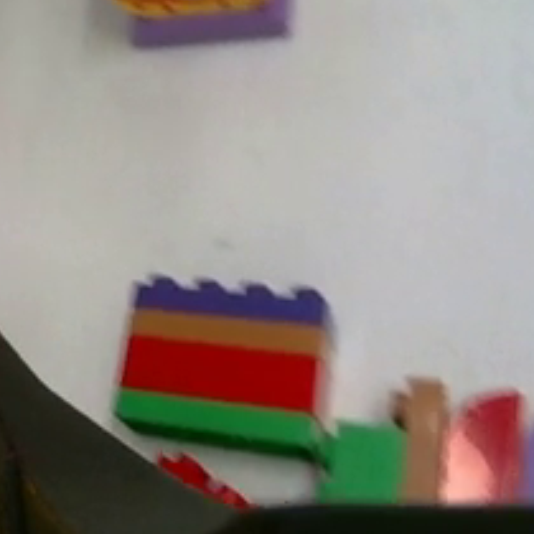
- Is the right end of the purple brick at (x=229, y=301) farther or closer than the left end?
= closer
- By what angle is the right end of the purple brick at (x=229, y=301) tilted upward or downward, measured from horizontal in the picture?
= down by 5 degrees
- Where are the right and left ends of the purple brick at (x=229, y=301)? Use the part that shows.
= (x=327, y=310) and (x=136, y=293)
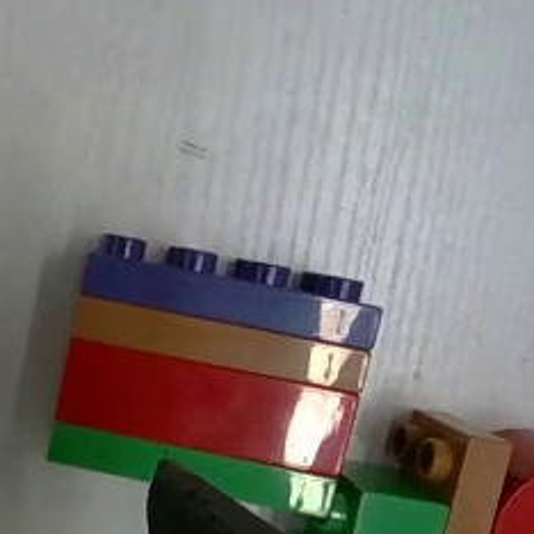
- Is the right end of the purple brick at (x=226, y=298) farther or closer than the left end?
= farther
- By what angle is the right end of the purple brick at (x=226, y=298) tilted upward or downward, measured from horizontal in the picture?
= down by 12 degrees
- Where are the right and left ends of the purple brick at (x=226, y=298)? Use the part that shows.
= (x=378, y=331) and (x=84, y=268)
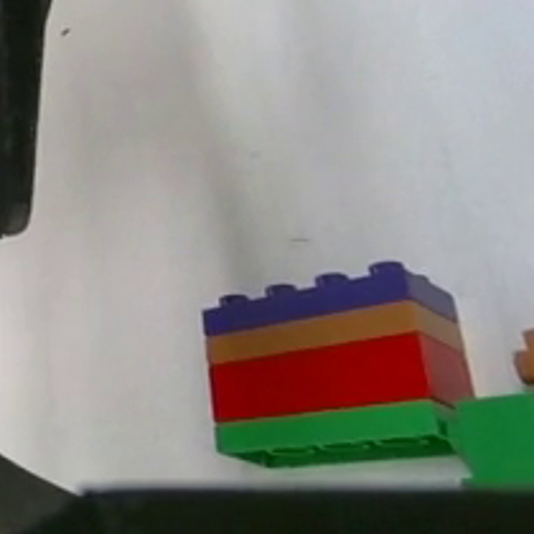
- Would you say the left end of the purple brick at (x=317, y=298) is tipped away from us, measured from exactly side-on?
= yes
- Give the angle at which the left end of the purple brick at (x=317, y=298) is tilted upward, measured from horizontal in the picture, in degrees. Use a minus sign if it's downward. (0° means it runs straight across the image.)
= -11
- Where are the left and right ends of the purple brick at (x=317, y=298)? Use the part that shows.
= (x=202, y=322) and (x=444, y=273)
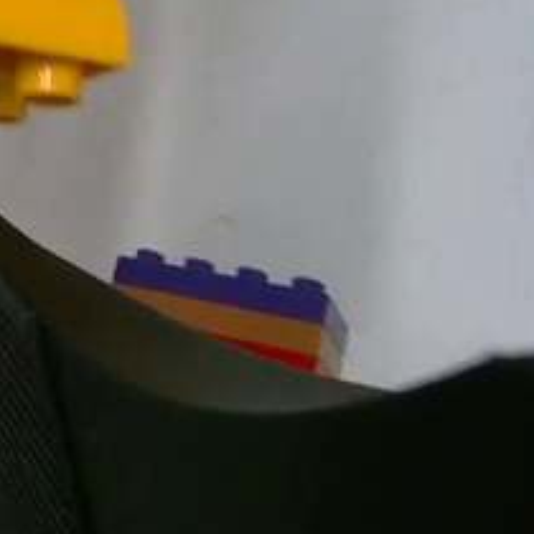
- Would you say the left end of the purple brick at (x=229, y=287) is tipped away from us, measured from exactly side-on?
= yes
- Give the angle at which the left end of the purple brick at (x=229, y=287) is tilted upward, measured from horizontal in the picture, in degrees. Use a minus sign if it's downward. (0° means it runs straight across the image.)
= 11
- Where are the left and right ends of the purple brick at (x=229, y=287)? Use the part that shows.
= (x=117, y=265) and (x=351, y=311)
